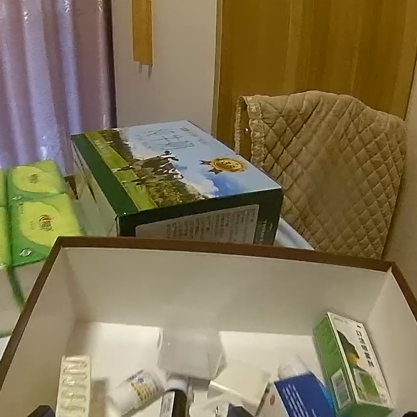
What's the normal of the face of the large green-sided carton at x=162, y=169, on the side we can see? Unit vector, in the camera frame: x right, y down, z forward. (0.07, -0.86, -0.51)
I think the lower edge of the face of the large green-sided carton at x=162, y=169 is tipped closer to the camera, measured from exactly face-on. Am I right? Yes.
